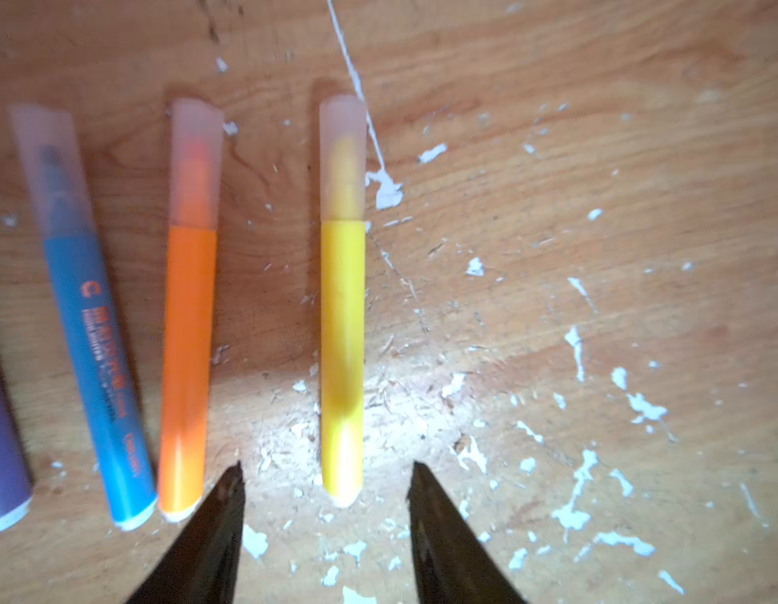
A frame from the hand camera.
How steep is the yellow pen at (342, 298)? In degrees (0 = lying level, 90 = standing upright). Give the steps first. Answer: Ends: upper (341, 95); lower (343, 507)
Axis, lower to upper (right, down, forward): (0.02, -0.99, -0.16)
Up: (0.28, 0.19, -0.94)
Result: 2°.
